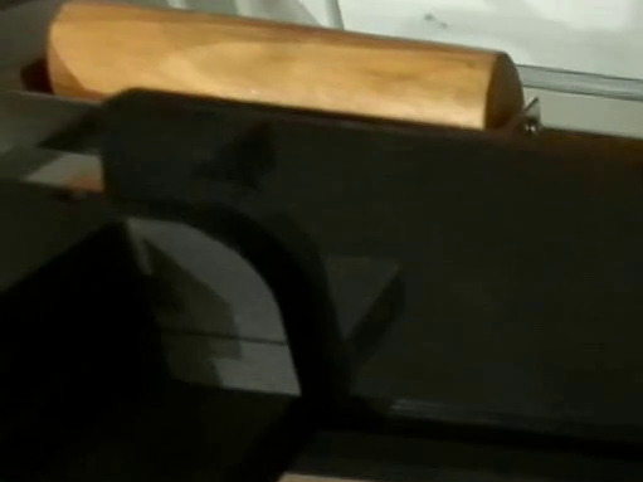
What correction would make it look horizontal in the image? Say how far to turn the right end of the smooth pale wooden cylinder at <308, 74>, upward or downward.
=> Turn it upward by 5°.
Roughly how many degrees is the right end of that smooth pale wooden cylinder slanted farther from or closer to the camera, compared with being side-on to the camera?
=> Closer to the camera by 24°.
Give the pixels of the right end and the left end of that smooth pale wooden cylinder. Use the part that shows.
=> <522, 91> and <45, 52>
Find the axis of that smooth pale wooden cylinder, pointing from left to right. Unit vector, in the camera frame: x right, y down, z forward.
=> [0.92, 0.01, -0.39]
